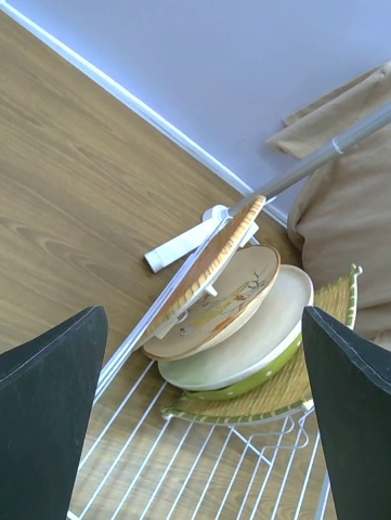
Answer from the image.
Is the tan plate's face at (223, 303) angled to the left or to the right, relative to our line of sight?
Left
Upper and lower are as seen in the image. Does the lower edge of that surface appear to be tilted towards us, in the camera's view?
Yes
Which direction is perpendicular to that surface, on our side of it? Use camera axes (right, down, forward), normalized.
(-0.58, -0.75, -0.32)
